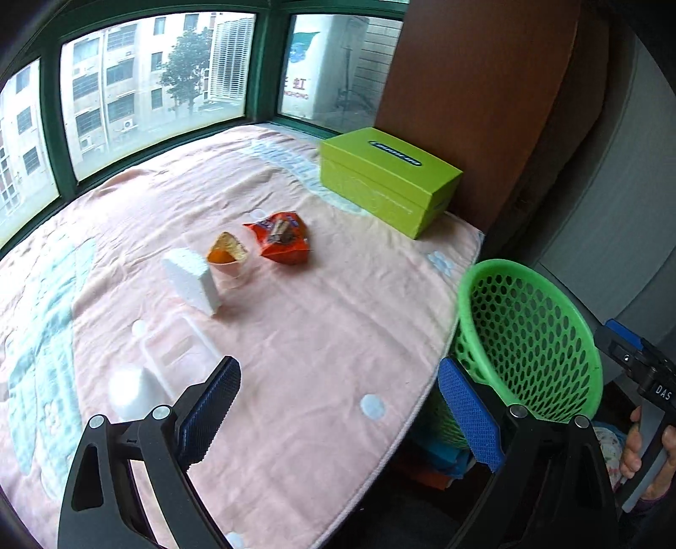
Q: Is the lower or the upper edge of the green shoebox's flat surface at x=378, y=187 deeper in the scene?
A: the lower edge
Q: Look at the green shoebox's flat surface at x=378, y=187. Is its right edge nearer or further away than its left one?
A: nearer
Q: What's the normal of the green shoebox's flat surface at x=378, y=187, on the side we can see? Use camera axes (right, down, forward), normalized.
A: x=-0.67, y=0.54, z=-0.51
